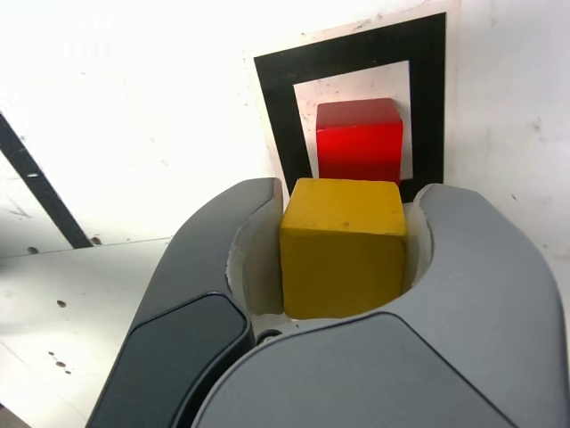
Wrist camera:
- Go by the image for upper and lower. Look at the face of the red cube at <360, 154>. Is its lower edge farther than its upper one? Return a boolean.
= true
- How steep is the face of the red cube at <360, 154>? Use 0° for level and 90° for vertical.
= 3 degrees
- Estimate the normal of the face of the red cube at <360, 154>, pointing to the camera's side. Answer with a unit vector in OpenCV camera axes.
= x=-0.16, y=0.54, z=-0.83
